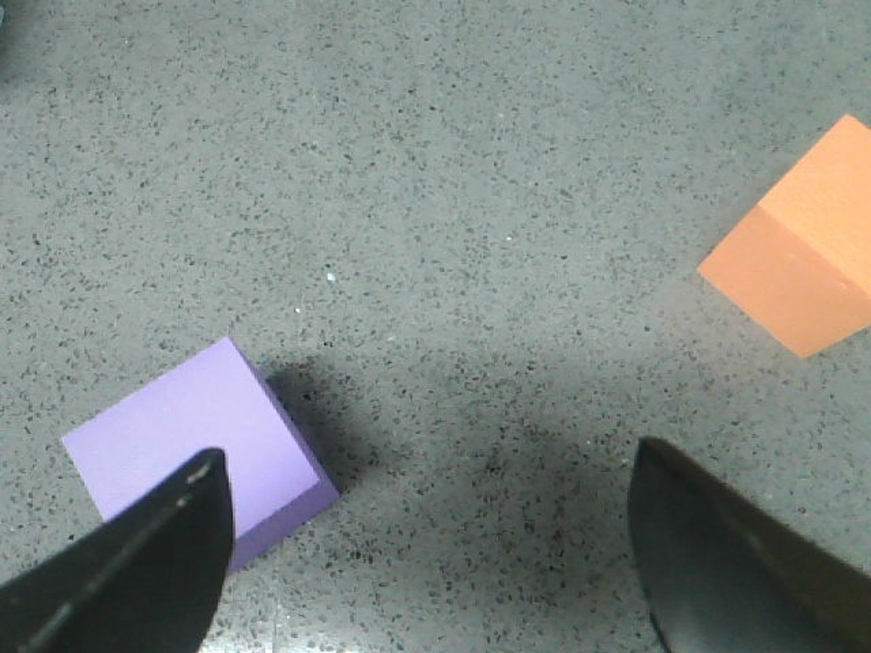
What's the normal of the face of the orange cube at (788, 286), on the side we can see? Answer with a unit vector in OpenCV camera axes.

(-0.72, 0.65, -0.23)

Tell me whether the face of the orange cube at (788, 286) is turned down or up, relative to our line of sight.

Down.

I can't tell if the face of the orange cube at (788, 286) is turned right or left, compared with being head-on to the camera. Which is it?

Left.

